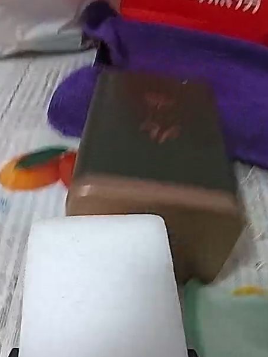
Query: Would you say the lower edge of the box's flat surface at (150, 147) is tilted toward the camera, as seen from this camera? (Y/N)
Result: Y
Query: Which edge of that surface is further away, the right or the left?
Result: right
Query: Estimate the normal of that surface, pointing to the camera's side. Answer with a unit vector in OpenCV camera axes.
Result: (0.11, -0.73, -0.67)
